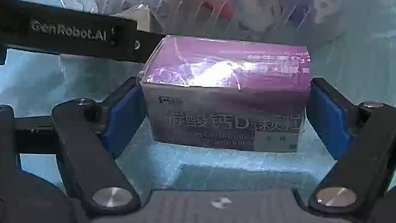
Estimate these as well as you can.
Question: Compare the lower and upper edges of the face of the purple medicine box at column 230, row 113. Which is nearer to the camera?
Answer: Upper.

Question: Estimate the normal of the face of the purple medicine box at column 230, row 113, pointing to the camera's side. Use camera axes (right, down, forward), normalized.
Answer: x=-0.16, y=0.60, z=-0.78

